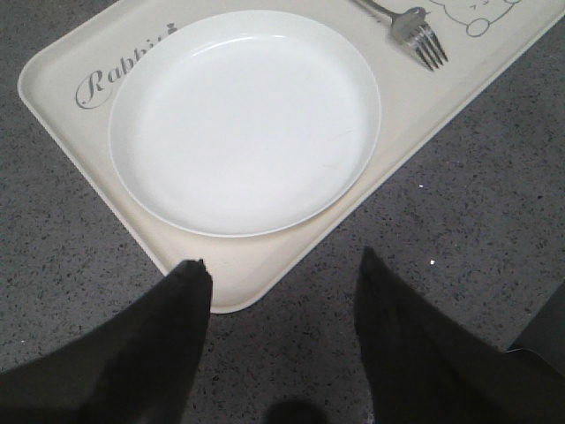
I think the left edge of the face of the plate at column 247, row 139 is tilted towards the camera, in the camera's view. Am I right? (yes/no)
no
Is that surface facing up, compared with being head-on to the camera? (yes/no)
yes
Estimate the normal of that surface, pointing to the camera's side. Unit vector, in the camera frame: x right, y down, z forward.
[-0.09, -0.39, -0.92]
